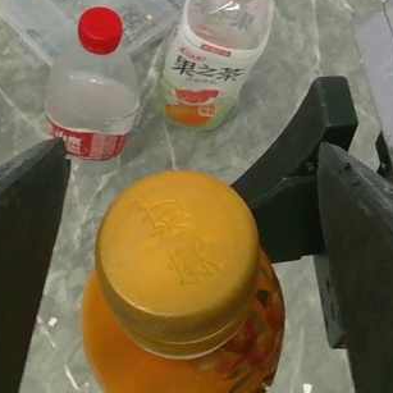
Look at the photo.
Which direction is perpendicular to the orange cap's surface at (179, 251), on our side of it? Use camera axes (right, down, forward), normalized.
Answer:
[0.03, -0.38, -0.92]
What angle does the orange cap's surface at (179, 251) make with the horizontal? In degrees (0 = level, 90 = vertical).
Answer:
11°
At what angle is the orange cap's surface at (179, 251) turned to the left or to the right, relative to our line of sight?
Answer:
0°
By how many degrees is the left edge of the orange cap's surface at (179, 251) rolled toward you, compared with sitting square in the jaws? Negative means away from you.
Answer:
3
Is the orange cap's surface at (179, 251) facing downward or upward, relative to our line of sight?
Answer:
upward
